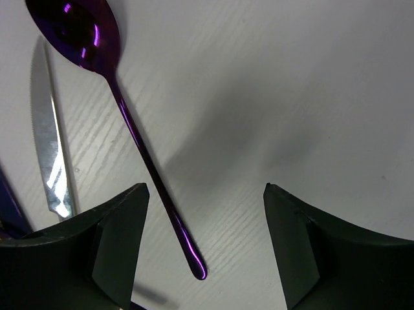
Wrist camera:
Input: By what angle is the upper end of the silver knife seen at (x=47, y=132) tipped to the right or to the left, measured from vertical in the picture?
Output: Left by 9 degrees.
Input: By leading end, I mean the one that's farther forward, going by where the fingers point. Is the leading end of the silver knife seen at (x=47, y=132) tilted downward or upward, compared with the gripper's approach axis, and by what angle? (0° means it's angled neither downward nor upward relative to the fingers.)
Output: Up by 58 degrees.
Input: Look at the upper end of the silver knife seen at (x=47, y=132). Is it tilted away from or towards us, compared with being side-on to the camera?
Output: Towards.
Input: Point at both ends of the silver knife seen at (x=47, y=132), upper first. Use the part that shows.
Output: (x=33, y=35) and (x=61, y=220)
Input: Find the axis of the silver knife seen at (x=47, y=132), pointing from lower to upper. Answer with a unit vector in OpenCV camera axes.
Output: (0.03, -0.96, -0.29)
